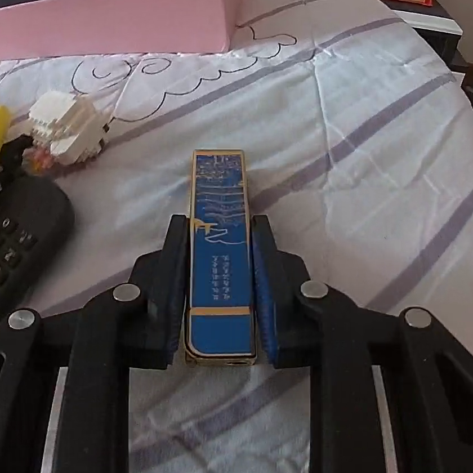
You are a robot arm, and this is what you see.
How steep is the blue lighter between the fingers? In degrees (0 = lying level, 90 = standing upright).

3°.

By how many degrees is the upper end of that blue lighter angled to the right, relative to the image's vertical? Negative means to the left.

0

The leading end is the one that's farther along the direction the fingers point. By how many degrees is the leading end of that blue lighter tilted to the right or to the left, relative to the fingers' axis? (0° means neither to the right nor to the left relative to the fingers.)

0°.

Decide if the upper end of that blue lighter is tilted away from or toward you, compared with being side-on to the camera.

Away from me.

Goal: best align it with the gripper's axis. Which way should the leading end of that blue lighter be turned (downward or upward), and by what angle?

Turn it downward by 27°.

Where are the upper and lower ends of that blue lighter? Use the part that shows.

column 220, row 149 and column 221, row 363

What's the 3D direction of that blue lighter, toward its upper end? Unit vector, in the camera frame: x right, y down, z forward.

(-0.04, -0.84, 0.53)

